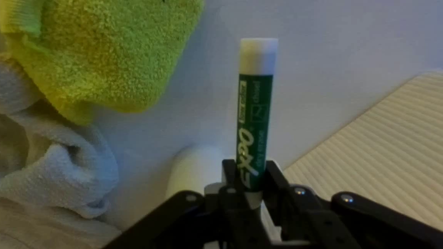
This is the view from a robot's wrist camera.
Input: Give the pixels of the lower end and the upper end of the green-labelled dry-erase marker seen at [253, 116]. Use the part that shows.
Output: [248, 190] and [259, 38]
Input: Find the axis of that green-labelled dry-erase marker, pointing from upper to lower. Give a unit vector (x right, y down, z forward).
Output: x=-0.01, y=0.91, z=0.42
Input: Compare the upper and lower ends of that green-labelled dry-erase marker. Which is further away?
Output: Lower.
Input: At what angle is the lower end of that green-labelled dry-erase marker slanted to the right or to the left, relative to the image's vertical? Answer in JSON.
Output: {"direction": "left", "degrees": 4}
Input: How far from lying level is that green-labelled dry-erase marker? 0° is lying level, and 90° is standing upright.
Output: 0 degrees.
